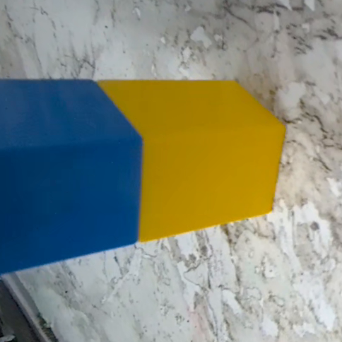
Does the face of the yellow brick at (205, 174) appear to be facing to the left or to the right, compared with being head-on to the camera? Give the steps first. Normal (right, down, forward): (0.38, 0.43, -0.82)
Result: Right.
